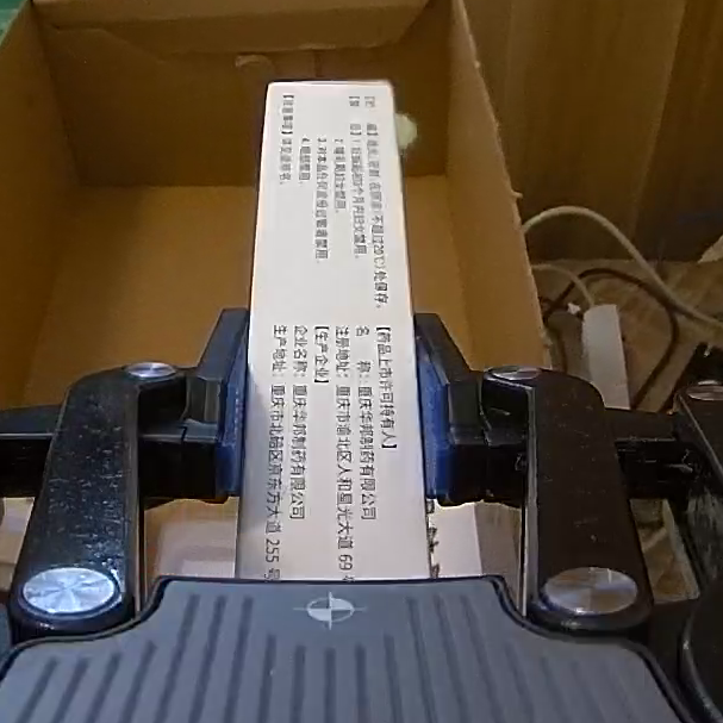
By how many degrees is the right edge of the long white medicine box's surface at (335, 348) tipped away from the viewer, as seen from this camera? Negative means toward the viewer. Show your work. Normal (right, down, forward): [-0.02, -0.57, -0.82]
Result: -3
